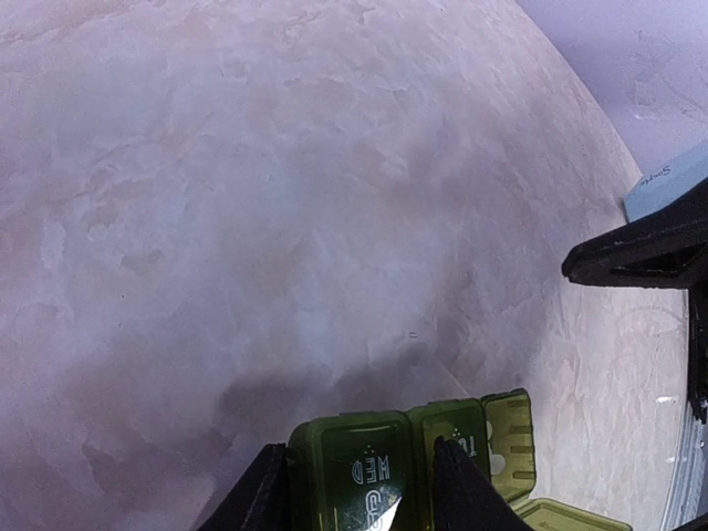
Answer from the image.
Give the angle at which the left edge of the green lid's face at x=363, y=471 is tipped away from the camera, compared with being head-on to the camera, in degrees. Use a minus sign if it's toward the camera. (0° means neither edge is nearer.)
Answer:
-31
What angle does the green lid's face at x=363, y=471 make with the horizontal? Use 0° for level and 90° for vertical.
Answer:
1°.
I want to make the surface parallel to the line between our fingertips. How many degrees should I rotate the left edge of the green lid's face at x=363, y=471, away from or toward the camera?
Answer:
Turn it 30° away from the camera.
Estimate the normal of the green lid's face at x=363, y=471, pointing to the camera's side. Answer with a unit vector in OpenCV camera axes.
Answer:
(0.49, -0.32, -0.81)
